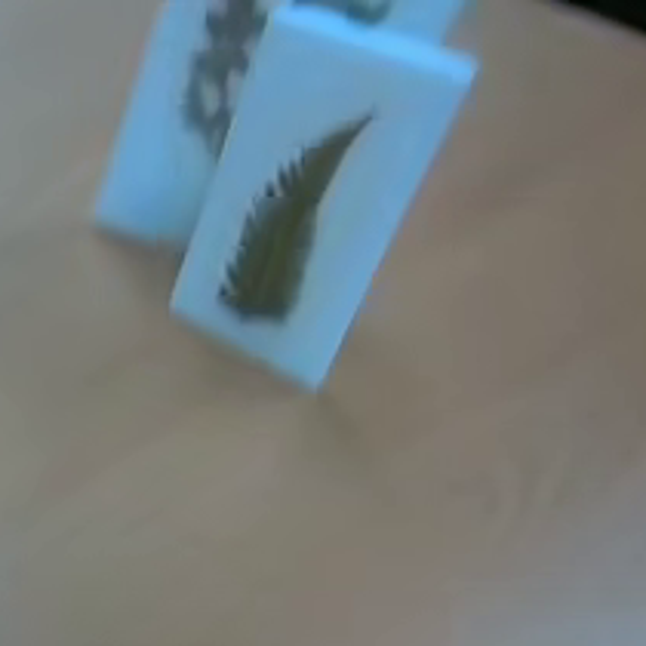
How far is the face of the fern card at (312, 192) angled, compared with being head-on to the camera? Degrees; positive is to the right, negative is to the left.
-25
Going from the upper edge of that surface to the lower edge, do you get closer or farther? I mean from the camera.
farther
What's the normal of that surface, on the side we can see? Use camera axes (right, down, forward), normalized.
(-0.41, 0.29, -0.87)
